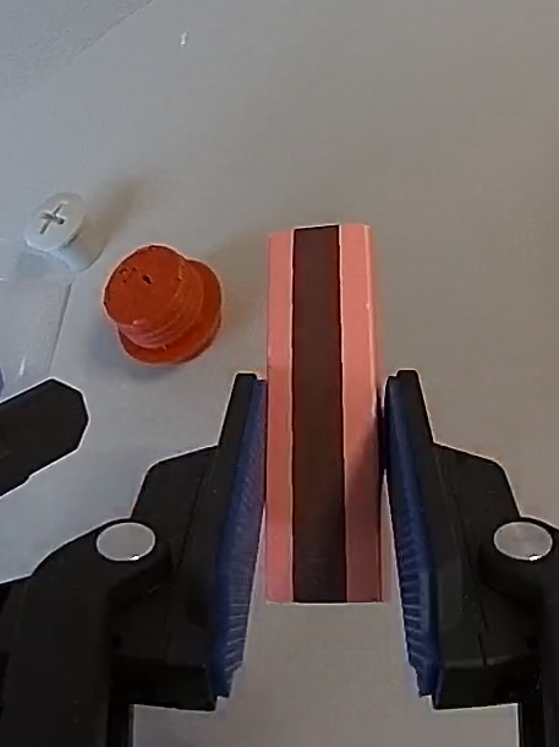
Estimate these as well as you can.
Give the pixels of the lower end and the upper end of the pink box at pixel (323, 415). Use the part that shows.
(326, 604) and (321, 224)
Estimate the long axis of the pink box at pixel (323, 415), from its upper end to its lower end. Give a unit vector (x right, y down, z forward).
x=-0.02, y=0.94, z=-0.35
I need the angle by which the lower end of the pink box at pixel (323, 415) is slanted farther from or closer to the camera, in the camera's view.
18 deg closer
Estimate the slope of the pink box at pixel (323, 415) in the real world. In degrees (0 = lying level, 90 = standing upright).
6 deg
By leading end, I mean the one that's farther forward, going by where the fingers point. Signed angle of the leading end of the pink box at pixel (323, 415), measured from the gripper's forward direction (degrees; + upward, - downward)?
43
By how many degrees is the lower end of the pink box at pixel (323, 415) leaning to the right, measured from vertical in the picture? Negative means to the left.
1
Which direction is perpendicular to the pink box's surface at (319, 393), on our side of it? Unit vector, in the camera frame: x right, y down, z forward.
x=-0.24, y=-0.34, z=-0.91
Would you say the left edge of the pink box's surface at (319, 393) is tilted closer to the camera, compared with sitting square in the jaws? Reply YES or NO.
NO
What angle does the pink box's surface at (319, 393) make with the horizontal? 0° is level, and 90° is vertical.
11 deg
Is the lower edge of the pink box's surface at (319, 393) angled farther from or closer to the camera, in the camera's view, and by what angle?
19 deg closer
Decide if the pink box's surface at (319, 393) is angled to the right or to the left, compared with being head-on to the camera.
left
